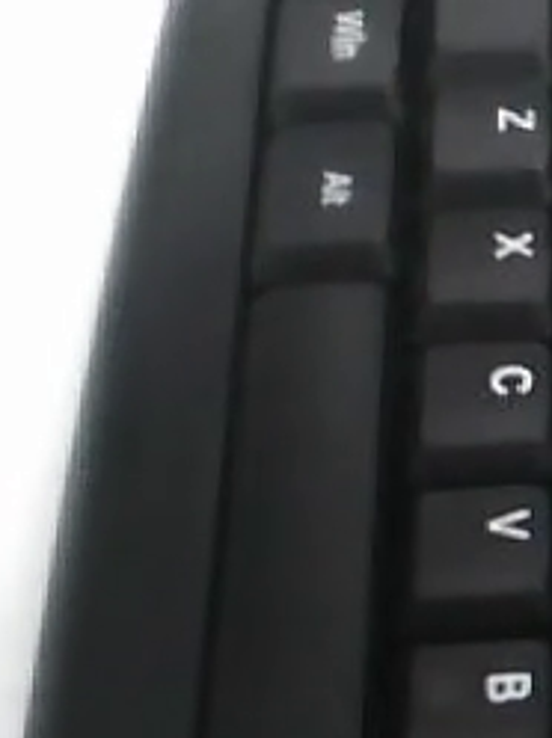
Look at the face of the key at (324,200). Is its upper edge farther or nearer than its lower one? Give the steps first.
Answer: Normal (right, down, forward): [-0.38, -0.54, -0.75]
Result: Farther.
